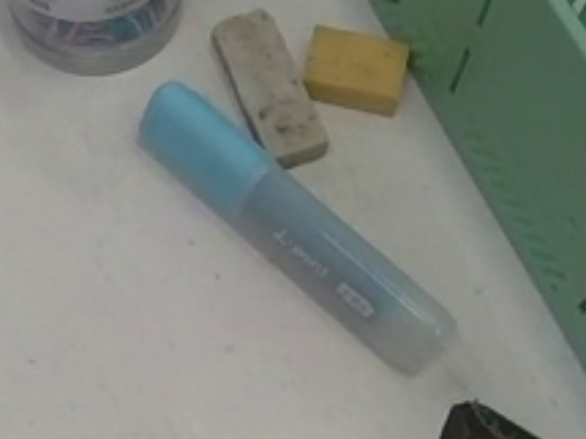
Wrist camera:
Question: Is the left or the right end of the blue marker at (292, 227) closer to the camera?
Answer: Right.

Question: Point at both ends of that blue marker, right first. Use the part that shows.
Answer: (435, 355) and (148, 101)

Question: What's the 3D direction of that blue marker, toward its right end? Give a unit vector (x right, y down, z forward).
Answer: (0.73, 0.65, -0.20)

